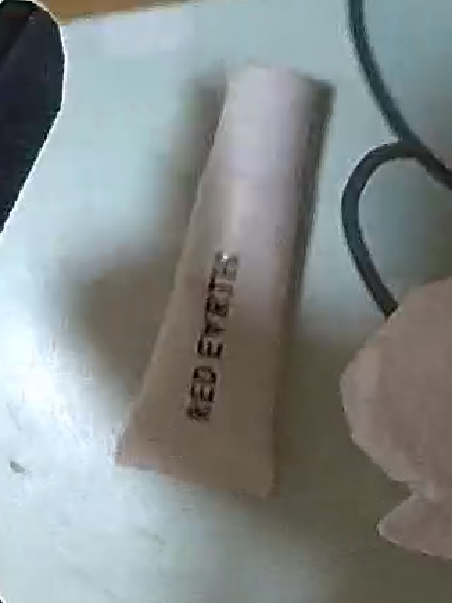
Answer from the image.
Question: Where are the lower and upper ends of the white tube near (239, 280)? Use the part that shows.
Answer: (186, 486) and (292, 70)

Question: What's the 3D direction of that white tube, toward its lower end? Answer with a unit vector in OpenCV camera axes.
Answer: (-0.24, 0.95, 0.22)

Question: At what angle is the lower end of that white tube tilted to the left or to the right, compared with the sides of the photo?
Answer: 14 degrees to the left.

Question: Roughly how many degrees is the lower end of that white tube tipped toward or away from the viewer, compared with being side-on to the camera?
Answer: 12 degrees away from the viewer.

